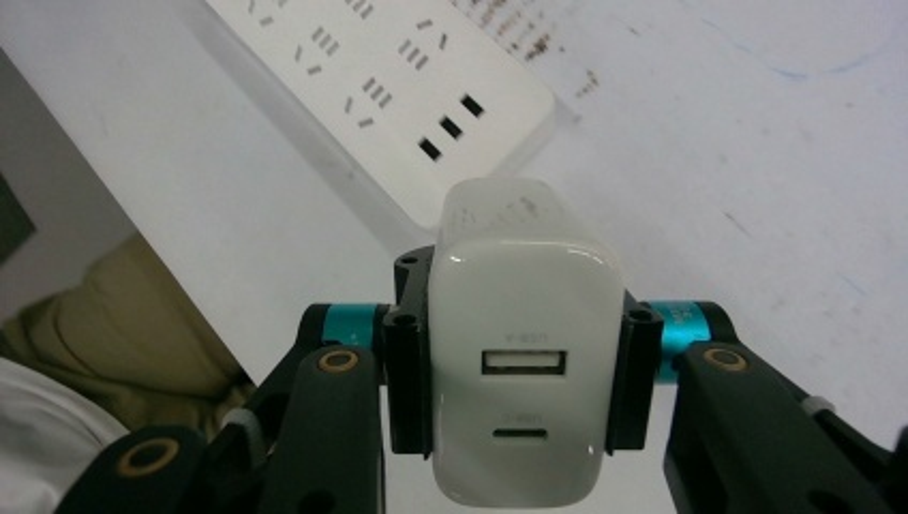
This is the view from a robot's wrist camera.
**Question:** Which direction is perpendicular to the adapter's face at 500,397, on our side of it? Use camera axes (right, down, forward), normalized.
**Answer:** (-0.01, 0.32, -0.95)

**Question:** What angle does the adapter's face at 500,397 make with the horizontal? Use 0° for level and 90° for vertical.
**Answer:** 26 degrees

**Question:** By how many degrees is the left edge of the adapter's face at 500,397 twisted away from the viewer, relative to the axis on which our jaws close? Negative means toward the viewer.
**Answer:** 1

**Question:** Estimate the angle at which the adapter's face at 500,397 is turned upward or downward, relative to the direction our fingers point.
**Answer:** Down by 1 degree

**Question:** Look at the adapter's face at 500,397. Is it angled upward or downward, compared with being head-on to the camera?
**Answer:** Down

